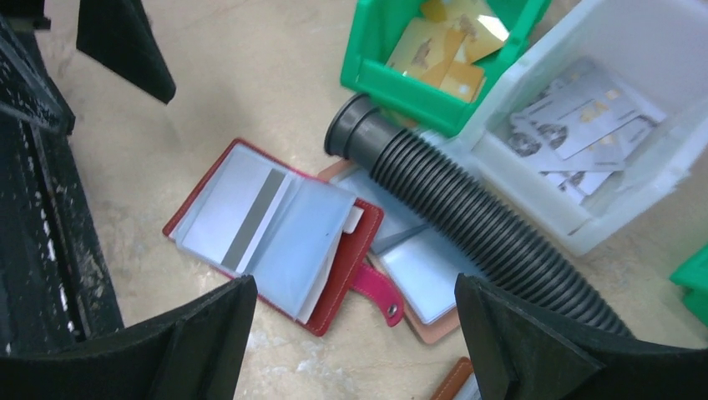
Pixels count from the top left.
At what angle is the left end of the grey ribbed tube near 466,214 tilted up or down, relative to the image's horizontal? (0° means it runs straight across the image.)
39 degrees up
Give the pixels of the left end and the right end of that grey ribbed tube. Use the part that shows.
339,111 and 623,342
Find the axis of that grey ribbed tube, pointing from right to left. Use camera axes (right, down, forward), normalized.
(-0.72, -0.64, 0.28)
